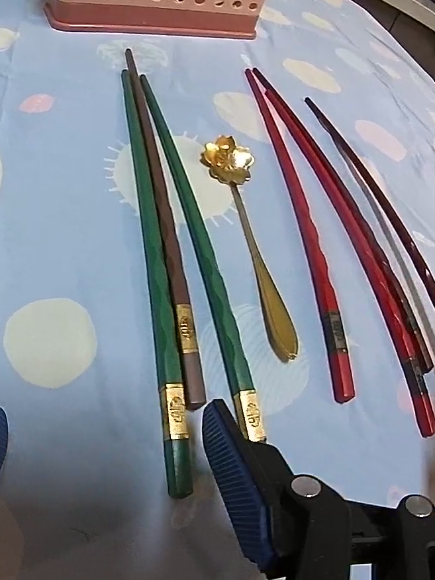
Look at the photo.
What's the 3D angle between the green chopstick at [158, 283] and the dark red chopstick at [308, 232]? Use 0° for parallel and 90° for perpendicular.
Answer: 5 degrees
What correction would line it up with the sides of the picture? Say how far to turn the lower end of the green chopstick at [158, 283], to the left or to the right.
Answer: turn it 8 degrees left
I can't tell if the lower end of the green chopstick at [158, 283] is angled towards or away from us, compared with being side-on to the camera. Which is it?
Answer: towards
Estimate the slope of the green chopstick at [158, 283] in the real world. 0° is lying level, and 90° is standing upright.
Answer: 1 degree
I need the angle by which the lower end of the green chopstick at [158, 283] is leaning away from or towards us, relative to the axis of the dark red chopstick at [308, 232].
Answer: 1 degree away
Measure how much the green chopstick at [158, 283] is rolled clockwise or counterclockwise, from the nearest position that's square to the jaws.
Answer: 4 degrees CCW
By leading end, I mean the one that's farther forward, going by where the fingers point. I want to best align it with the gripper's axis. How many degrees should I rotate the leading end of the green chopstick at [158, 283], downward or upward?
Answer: turn it 47 degrees down
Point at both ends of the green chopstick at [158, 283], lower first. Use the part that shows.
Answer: [182, 498] and [124, 70]
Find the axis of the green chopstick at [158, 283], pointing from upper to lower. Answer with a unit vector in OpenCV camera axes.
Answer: [0.18, 0.87, -0.45]
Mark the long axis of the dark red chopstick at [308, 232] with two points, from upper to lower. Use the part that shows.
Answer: [246, 69] and [345, 402]
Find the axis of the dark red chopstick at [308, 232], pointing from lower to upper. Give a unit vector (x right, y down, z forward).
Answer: [-0.10, -0.87, 0.47]
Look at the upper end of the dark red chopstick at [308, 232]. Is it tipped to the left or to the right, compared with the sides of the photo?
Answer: left
